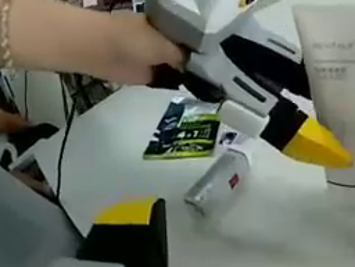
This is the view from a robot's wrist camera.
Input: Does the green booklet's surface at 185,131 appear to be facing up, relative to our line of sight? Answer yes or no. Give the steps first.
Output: Normal (right, down, forward): (-0.36, -0.77, -0.52)
Result: Yes.
